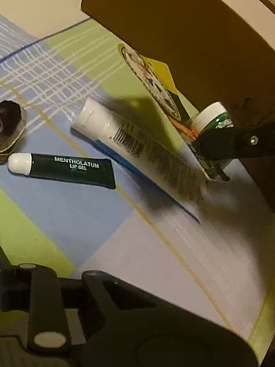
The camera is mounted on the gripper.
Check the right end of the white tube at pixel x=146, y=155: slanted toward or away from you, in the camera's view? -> Away
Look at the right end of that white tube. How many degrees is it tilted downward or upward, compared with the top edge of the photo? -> 34 degrees down
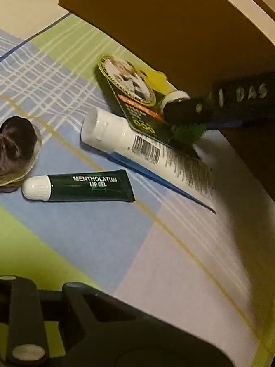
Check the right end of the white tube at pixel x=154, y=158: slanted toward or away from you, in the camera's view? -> Away
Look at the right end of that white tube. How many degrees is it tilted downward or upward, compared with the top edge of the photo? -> 30 degrees down
